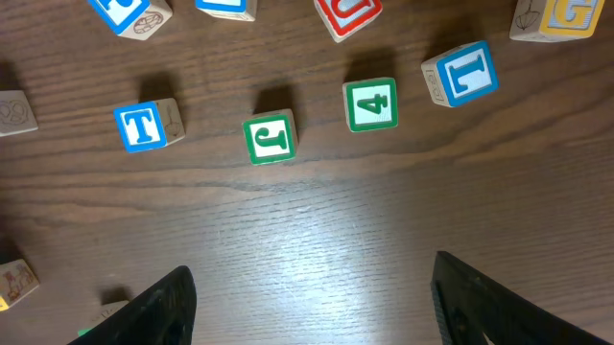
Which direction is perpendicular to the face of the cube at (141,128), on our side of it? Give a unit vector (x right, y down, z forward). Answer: x=-0.05, y=0.29, z=-0.96
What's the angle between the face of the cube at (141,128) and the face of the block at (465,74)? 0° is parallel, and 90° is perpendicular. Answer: 1 degree.
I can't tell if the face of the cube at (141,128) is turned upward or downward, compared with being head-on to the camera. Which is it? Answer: Downward.
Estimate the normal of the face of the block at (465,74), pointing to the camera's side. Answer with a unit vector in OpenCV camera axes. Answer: x=-0.05, y=0.28, z=-0.96
